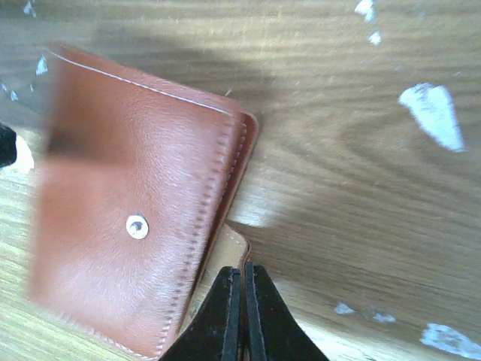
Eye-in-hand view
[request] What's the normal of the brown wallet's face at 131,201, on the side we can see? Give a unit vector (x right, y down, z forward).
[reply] [-0.25, 0.14, -0.96]
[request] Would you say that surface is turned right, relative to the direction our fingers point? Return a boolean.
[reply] false
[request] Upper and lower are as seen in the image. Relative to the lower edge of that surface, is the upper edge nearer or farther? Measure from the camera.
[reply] nearer
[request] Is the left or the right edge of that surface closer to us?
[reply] the right edge
